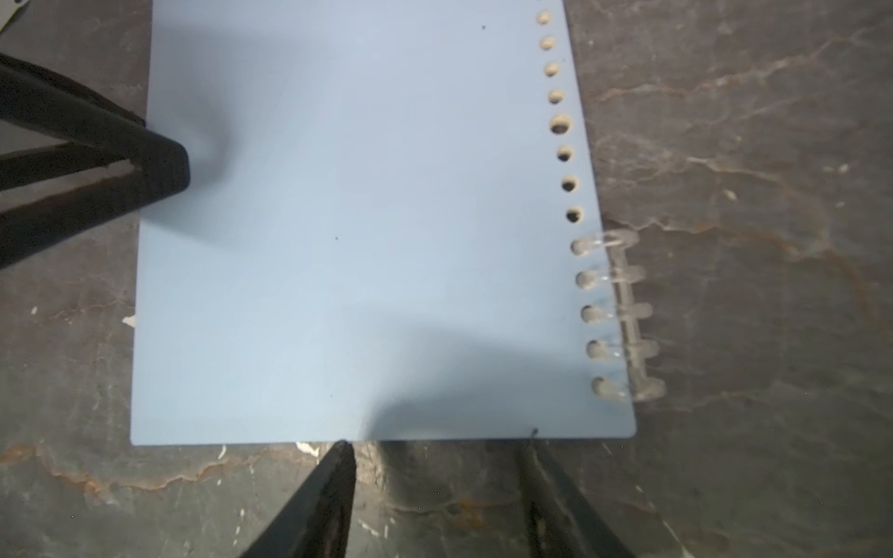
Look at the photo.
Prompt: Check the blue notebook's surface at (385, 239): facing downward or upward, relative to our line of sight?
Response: upward

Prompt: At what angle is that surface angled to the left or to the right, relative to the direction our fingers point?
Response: to the left by 13°

